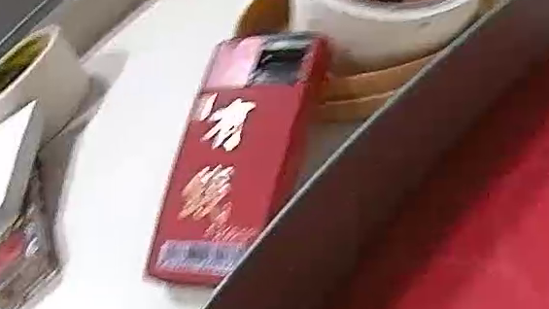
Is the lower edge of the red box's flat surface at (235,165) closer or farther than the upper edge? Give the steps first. Normal (right, down, forward): (-0.39, -0.44, -0.81)
Result: closer
